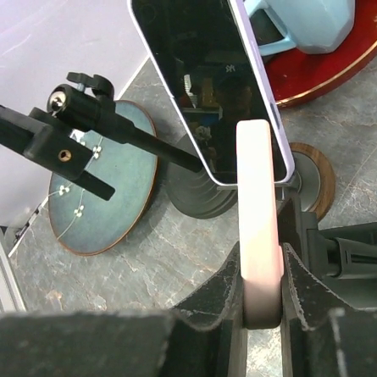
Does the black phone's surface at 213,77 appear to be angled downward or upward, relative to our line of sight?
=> Down.
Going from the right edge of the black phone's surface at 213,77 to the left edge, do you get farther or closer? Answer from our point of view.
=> Farther.
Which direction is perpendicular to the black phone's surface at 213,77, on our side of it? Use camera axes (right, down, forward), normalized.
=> [-0.51, 0.60, -0.61]
